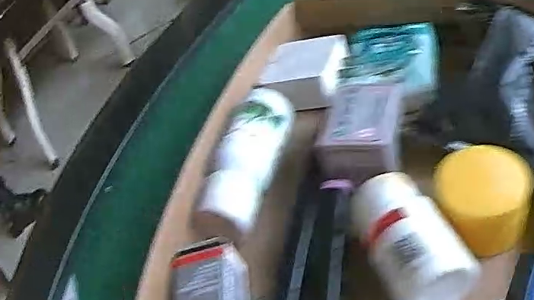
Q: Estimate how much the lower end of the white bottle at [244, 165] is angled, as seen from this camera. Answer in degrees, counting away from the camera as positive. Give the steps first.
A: Ends: lower [216, 242]; upper [278, 92]
Axis, upper to lower (right, down, forward): (-0.36, 0.77, -0.53)
Result: -30
